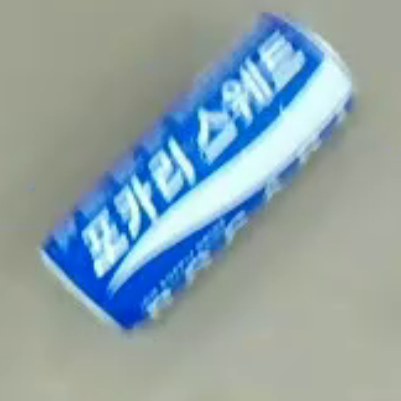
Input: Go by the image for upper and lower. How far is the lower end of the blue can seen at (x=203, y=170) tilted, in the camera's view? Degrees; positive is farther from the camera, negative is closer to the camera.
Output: -5
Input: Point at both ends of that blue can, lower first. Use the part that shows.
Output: (x=81, y=297) and (x=324, y=42)
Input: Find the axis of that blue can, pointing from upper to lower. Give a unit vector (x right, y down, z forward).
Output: x=-0.69, y=0.72, z=-0.06
